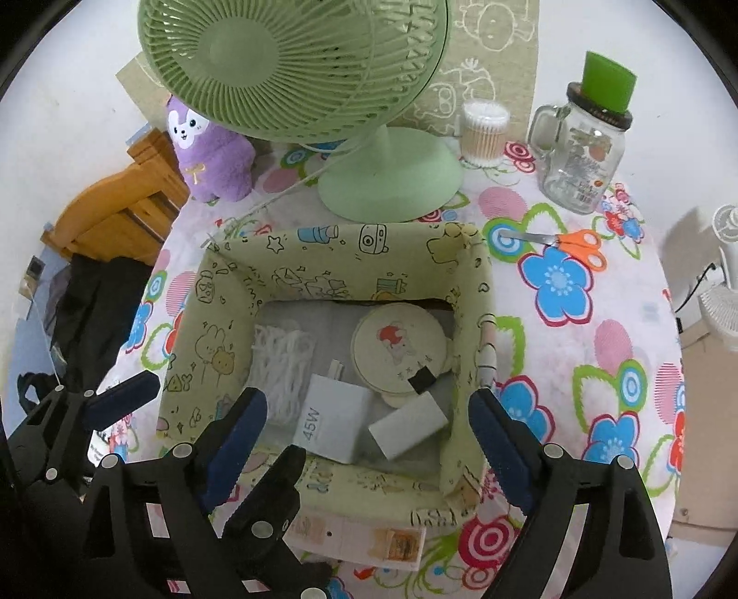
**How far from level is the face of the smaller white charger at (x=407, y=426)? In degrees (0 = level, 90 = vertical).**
3°

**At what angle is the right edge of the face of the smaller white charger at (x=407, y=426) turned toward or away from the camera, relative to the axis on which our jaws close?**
toward by 9°

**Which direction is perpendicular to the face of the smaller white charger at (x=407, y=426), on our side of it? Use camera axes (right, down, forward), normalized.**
x=-0.14, y=-0.44, z=-0.89

